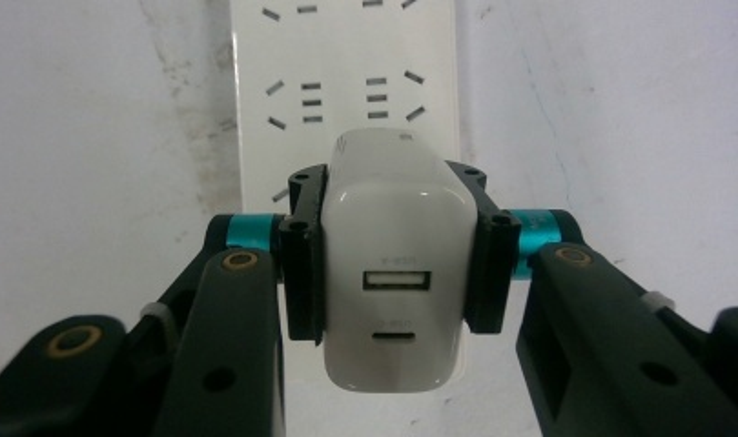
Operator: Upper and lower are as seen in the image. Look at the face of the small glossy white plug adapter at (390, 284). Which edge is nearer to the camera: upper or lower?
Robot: the upper edge
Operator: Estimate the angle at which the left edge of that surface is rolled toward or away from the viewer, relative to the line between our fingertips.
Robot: 1 deg away from the viewer
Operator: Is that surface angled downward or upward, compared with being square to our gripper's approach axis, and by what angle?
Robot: 1 deg downward
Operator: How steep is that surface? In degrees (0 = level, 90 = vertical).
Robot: 16 deg
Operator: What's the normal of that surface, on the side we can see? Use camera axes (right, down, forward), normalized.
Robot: (0.04, 0.33, -0.94)
